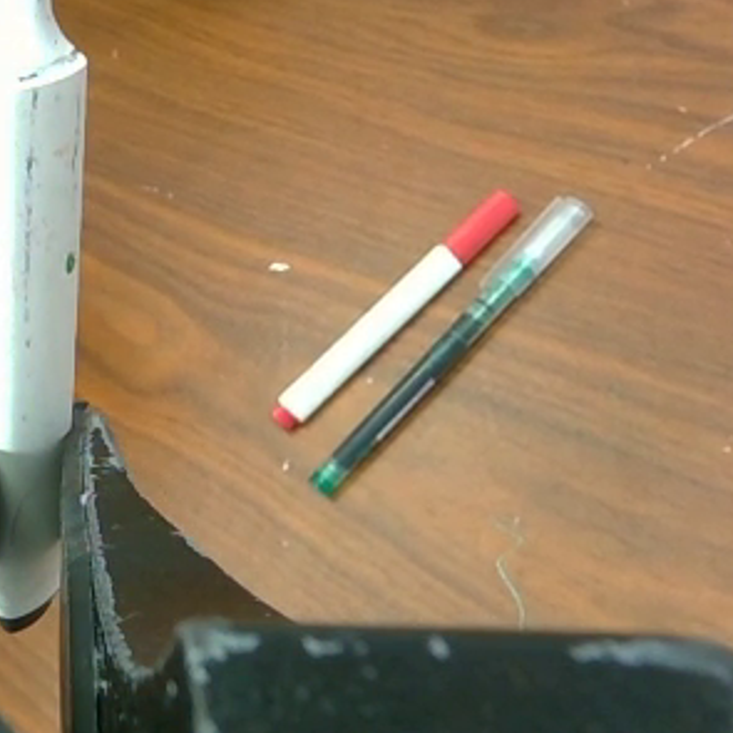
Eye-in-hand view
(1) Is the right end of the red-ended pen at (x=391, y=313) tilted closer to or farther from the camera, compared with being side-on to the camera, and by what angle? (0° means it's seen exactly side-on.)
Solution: 5° farther from the camera
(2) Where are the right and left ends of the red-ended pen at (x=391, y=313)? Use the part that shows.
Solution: (x=513, y=197) and (x=277, y=421)
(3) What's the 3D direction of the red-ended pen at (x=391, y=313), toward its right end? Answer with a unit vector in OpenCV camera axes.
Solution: [0.71, -0.70, 0.03]
